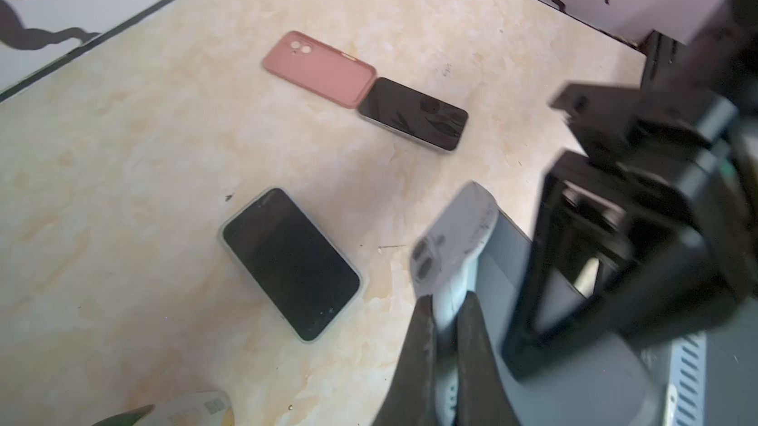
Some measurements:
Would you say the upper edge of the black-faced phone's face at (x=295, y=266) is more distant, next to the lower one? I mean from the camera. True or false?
true
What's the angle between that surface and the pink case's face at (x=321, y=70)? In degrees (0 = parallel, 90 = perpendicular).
1 degree
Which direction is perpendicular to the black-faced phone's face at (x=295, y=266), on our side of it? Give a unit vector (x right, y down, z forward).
(-0.03, -0.28, -0.96)
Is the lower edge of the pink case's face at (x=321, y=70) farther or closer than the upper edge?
closer
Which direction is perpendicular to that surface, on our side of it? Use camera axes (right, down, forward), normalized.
(-0.03, -0.31, -0.95)
